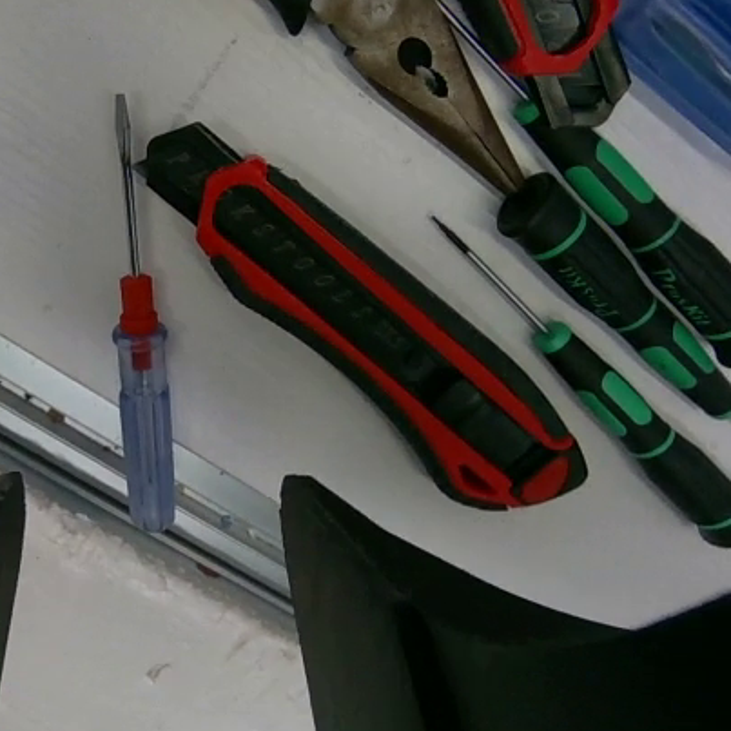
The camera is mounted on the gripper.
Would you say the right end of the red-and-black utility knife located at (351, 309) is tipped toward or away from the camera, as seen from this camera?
Away from the camera.
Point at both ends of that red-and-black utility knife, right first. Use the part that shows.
(556, 504) and (160, 130)
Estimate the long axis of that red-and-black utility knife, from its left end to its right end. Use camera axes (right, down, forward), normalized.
[0.65, 0.62, 0.44]
